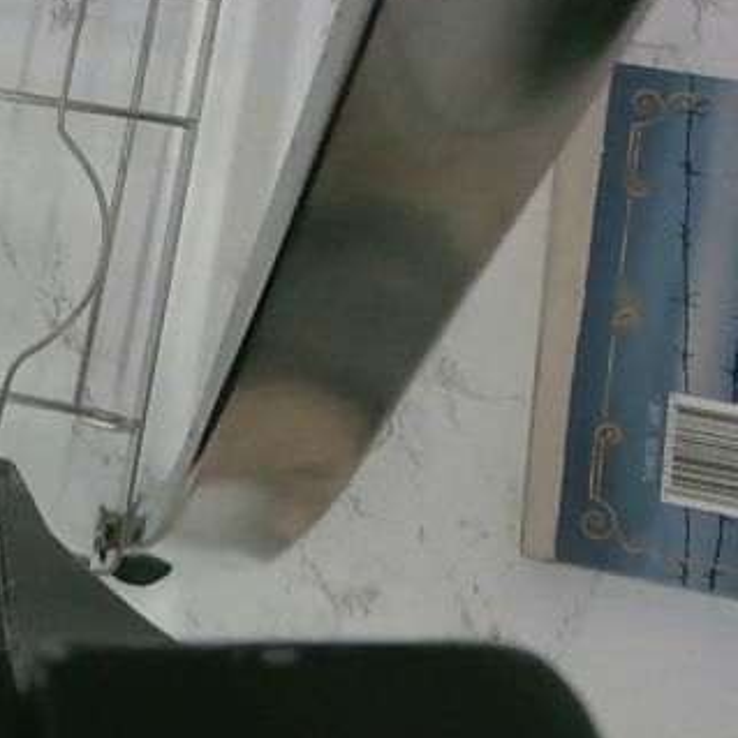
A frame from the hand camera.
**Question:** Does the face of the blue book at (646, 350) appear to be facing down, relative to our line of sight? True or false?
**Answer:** False.

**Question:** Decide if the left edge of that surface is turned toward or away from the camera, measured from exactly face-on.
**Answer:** Toward.

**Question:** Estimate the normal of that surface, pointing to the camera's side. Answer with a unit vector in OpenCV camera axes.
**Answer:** [0.32, -0.14, -0.94]

